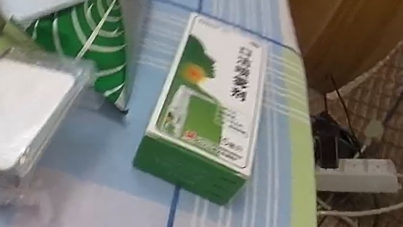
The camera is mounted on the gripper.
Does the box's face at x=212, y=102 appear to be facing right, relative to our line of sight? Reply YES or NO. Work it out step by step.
Normal (right, down, forward): (0.35, -0.62, -0.70)
Result: YES
